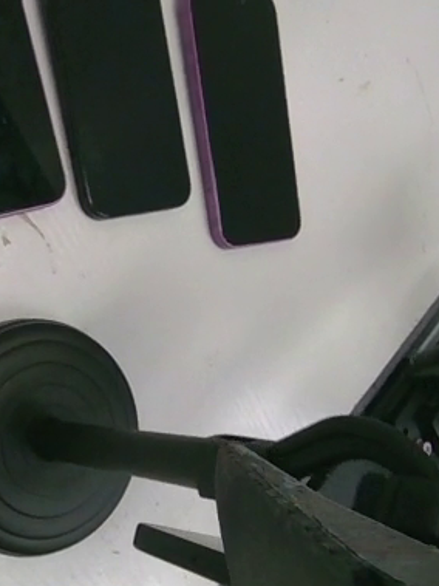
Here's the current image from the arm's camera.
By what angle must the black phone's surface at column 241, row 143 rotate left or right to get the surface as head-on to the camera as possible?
turn it left by 46°
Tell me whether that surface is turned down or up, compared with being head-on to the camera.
up
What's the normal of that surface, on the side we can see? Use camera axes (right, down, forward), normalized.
(0.69, -0.08, -0.72)
